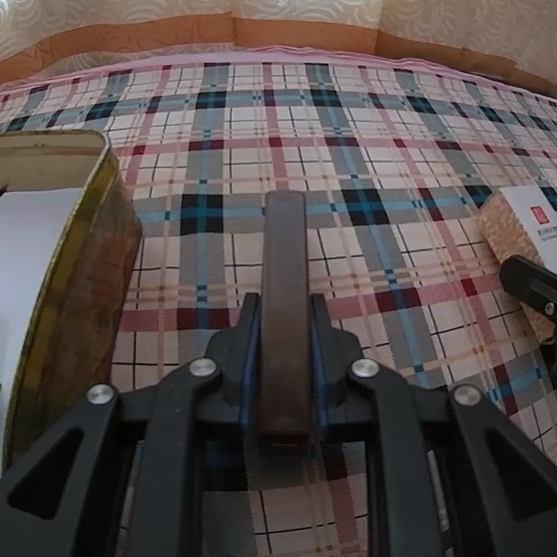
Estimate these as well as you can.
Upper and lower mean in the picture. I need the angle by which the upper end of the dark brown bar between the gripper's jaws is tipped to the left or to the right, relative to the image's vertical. 0 deg
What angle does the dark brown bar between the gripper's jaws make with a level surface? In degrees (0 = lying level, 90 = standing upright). 3 deg
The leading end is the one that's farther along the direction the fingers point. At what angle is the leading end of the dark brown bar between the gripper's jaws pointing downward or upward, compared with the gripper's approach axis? up by 39 deg
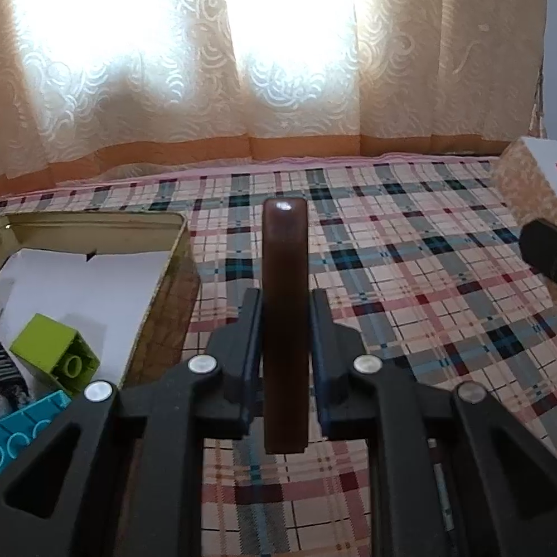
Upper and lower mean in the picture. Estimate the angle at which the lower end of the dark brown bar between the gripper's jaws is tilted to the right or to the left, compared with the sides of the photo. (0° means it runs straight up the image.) 0 deg
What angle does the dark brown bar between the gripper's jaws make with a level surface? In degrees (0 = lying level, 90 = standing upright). 48 deg
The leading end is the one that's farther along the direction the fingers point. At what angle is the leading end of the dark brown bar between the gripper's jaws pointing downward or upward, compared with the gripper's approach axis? up by 64 deg
